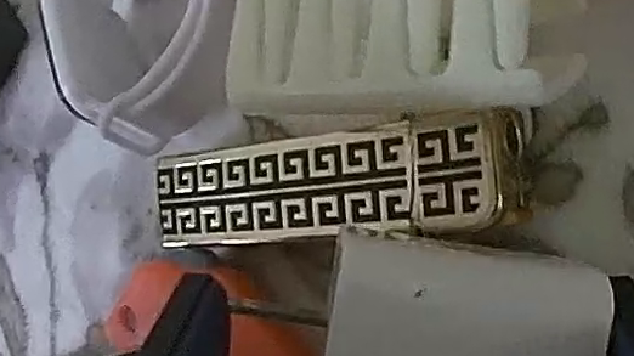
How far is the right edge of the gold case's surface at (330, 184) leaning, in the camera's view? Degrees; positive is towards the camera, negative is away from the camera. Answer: 35
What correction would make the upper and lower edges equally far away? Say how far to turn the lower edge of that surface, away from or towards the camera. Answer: Turn it away from the camera by 1 degree
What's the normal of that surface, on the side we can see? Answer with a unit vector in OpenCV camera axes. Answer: [-0.58, -0.02, -0.81]
